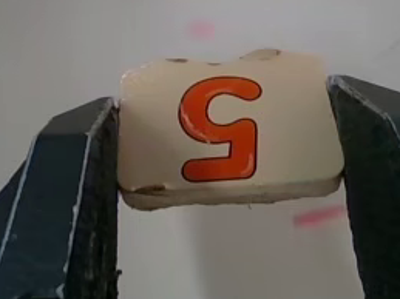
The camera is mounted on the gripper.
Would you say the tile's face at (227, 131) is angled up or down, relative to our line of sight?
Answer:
Up.
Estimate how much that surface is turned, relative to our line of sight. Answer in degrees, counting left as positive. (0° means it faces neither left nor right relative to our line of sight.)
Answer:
1
